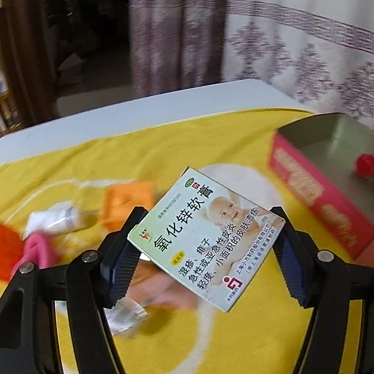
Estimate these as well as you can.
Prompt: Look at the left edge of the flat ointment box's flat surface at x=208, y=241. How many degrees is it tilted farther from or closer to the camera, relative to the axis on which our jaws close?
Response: 1 deg farther

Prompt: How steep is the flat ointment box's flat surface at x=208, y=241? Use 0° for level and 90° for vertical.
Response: 15 deg

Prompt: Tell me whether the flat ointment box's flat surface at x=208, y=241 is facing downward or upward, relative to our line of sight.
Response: Up

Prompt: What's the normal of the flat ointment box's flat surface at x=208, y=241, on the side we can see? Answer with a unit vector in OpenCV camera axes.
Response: (-0.09, -0.49, -0.87)

